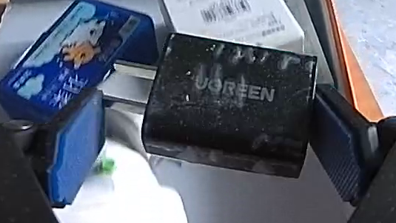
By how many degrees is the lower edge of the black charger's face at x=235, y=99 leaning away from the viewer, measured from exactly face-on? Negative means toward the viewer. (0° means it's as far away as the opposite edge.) -30
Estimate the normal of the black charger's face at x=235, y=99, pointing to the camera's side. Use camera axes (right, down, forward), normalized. (-0.03, -0.47, -0.88)
